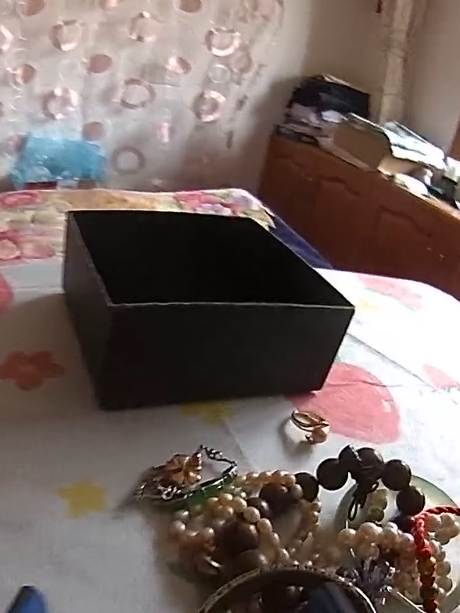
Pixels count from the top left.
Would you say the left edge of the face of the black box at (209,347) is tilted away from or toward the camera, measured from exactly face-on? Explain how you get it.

Normal (right, down, forward): x=0.40, y=0.50, z=-0.77
Result: toward the camera

